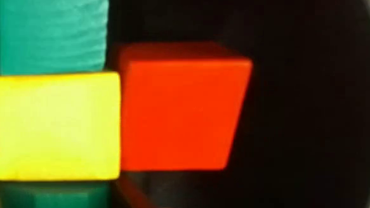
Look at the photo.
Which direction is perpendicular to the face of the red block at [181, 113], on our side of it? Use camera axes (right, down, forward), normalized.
(0.37, 0.28, -0.88)
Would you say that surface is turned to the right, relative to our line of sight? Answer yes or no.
Yes
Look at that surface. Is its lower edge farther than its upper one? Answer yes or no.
Yes
